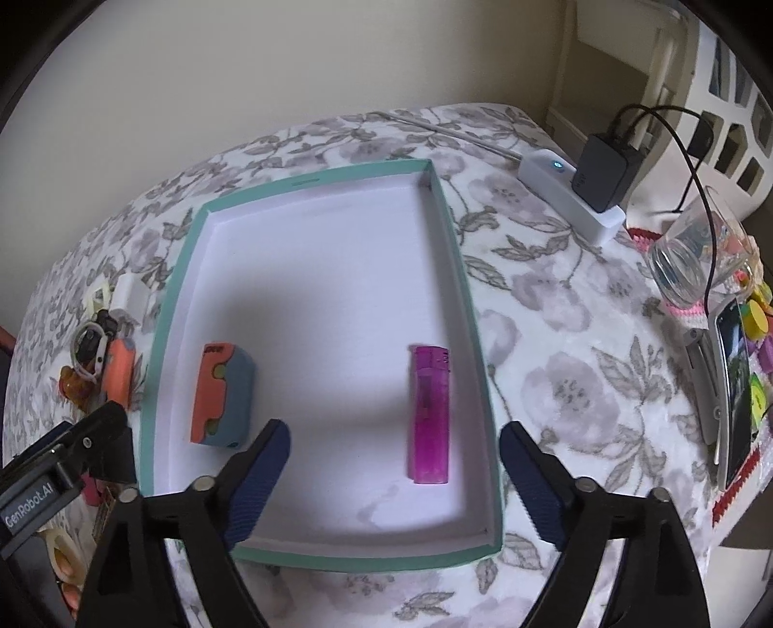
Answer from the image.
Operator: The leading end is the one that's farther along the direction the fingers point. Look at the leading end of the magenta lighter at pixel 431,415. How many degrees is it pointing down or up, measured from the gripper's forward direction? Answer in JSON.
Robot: {"direction": "up", "degrees": 53}
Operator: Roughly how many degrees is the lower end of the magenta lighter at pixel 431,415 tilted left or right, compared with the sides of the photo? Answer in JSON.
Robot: {"direction": "left", "degrees": 1}
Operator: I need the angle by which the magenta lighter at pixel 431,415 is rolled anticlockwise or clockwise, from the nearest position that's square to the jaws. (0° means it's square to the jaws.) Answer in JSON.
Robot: {"direction": "clockwise", "degrees": 3}
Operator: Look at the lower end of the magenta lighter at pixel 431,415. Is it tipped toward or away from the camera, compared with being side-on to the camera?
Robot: Toward
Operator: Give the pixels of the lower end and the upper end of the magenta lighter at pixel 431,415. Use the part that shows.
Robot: 429,484 and 431,346
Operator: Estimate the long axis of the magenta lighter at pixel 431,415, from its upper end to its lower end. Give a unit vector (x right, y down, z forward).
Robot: (-0.05, 0.89, -0.46)
